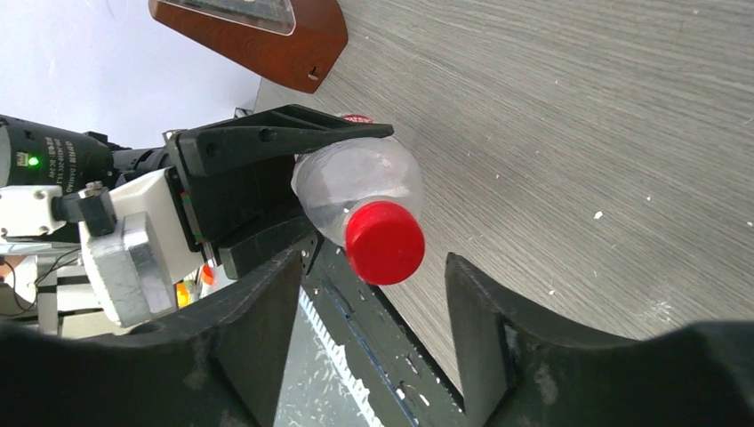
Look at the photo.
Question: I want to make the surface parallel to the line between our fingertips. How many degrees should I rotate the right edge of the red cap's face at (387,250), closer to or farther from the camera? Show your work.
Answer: Normal (right, down, forward): x=0.03, y=0.30, z=-0.95
Line between the fingertips: x=1.00, y=0.01, z=-0.01
Result: turn it 2 deg closer to the camera

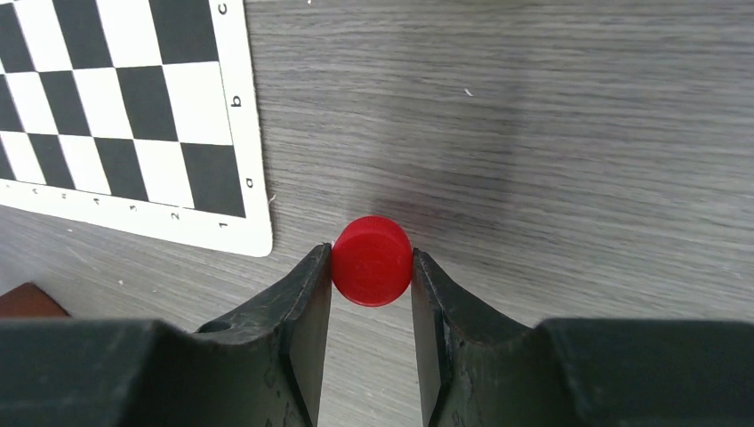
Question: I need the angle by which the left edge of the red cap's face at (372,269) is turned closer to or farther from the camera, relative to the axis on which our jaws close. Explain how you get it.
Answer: Normal (right, down, forward): x=-0.05, y=0.18, z=-0.98
Line between the fingertips: x=1.00, y=0.01, z=0.00
Result: 2 deg farther from the camera

